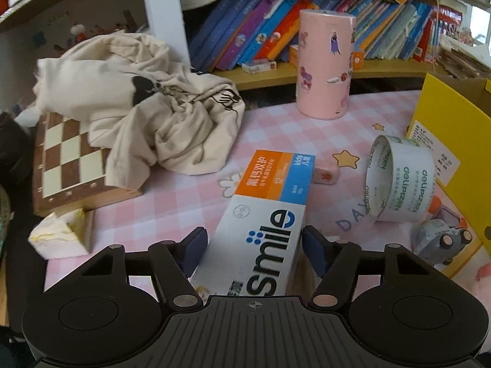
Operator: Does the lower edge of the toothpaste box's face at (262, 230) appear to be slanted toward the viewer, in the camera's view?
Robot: yes
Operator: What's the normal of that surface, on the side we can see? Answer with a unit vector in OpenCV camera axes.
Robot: (-0.09, -0.71, -0.70)
